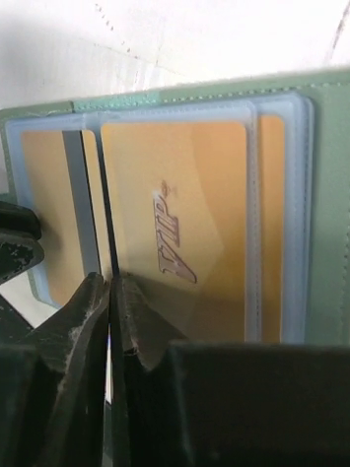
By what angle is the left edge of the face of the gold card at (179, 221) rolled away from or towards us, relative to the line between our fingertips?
43 deg away from us

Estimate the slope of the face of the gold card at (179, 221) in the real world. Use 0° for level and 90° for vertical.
0 deg

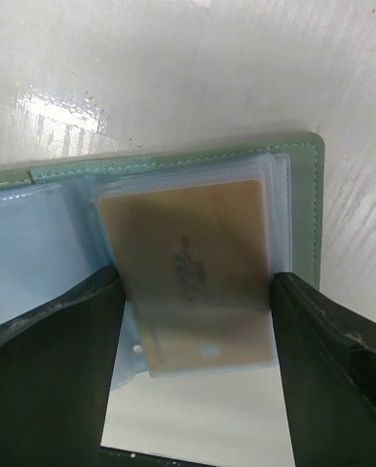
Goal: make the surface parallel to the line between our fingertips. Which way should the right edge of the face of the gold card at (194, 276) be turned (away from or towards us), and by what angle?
turn it 2 deg towards us

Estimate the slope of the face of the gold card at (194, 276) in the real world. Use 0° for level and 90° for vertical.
2 deg

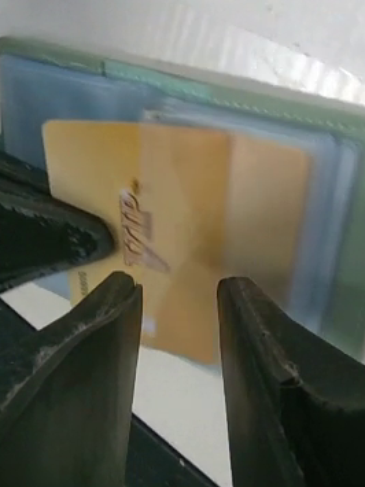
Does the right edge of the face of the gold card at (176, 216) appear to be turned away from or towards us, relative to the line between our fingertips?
towards us

